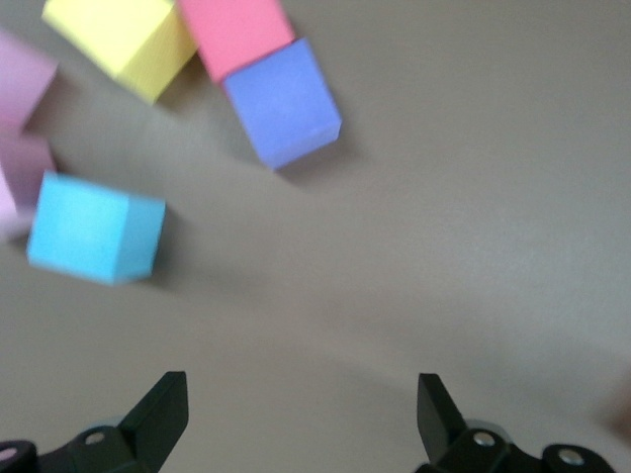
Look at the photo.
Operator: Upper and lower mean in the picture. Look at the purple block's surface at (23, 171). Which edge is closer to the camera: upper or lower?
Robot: The lower edge
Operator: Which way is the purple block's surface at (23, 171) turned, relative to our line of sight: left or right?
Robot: Right
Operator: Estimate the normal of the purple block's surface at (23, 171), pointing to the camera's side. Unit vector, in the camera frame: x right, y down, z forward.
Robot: [0.94, -0.34, -0.03]
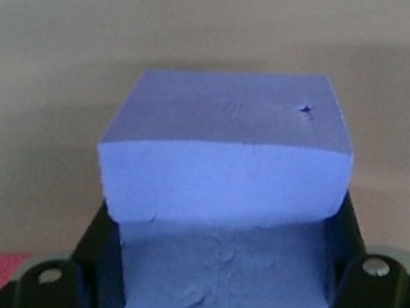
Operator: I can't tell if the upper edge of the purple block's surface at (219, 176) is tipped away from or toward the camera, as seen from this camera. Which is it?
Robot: Toward the camera
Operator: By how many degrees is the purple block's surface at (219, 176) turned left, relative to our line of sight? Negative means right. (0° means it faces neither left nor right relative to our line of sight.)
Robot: 3
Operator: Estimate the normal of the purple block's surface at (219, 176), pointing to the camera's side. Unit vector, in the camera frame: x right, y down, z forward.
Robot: [-0.08, 0.44, -0.90]
